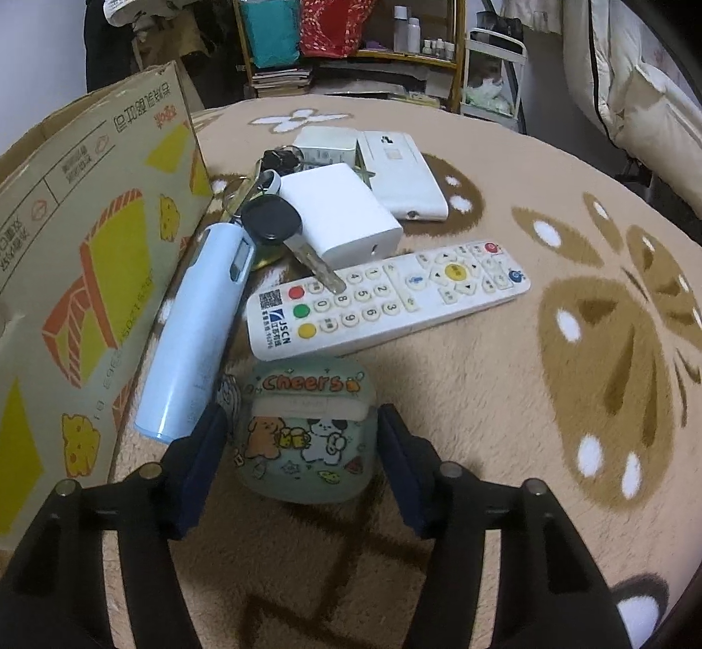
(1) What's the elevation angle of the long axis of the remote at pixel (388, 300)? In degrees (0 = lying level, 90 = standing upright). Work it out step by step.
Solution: Ends: right (524, 261); left (249, 341)
Axis, left to right (right, down, forward): x=0.94, y=-0.28, z=0.19
Up: x=0.04, y=-0.52, z=-0.85
Result: 1°
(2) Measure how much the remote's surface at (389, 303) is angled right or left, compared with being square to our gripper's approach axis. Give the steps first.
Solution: Normal (right, down, forward): x=0.02, y=-0.52, z=-0.86
Fingers: x=-0.16, y=-0.23, z=0.96
Result: 9° left
